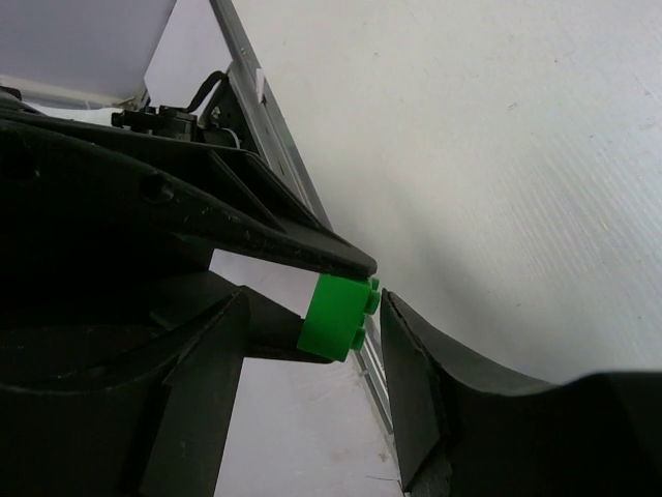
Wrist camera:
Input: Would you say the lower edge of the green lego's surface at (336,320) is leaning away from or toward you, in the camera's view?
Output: away from me
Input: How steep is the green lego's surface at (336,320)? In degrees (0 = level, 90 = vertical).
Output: 39°
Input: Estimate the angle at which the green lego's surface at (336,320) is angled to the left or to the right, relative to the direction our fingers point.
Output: to the left by 6°
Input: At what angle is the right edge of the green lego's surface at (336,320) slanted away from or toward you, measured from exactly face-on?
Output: toward me by 5°
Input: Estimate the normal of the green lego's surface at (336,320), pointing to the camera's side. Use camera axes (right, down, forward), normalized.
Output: (-0.09, 0.20, -0.98)
